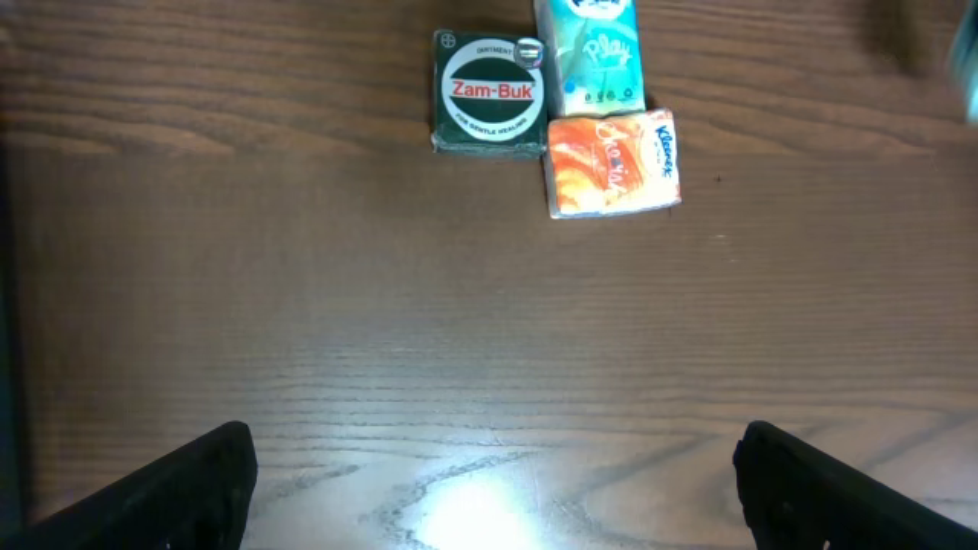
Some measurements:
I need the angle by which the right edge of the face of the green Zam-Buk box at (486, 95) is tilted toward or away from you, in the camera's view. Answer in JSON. {"direction": "away", "degrees": 6}
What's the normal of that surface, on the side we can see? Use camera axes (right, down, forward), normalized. (0.11, 0.02, -0.99)
